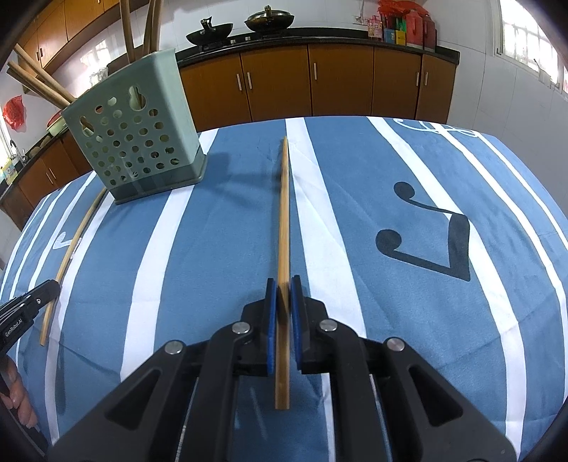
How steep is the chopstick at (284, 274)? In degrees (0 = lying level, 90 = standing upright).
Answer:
2°.
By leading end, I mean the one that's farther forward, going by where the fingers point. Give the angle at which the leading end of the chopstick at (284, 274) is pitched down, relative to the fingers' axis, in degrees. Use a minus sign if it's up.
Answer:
-34
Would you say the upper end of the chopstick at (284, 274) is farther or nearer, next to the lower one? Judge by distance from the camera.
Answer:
Farther.
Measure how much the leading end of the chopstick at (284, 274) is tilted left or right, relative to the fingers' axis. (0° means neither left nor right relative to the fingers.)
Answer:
1° right.
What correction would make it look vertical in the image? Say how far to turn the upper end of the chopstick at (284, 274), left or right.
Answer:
Turn it 1° left.
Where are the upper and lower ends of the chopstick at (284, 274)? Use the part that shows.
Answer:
(285, 136) and (282, 409)
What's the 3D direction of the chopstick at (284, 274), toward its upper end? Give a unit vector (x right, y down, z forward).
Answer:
(0.01, -0.75, 0.67)
